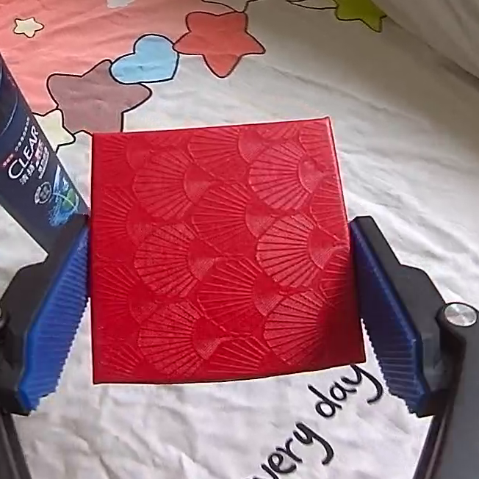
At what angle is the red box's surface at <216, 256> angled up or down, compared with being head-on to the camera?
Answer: up by 5°
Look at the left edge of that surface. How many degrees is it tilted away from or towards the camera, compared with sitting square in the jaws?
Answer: 0°
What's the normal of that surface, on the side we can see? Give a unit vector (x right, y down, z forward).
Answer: [0.04, -0.13, -0.99]
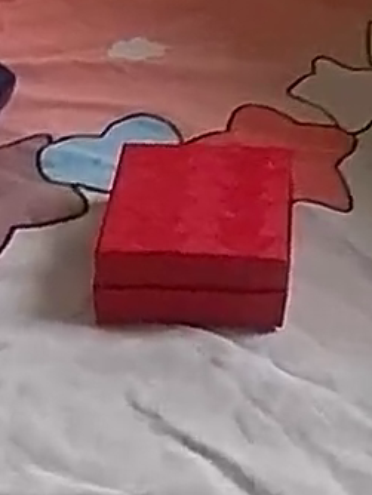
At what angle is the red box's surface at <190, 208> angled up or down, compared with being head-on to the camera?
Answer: up by 48°
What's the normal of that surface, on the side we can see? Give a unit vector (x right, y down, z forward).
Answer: [-0.01, -0.72, -0.69]
